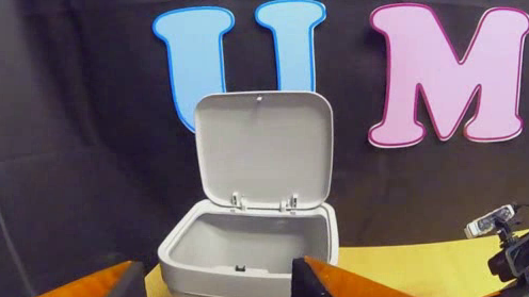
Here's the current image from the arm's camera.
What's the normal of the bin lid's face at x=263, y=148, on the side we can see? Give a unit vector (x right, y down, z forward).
[-0.08, 0.44, -0.90]
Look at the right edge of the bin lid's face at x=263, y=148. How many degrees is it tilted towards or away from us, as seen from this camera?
5° towards
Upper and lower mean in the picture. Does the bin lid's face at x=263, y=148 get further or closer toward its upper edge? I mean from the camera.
closer
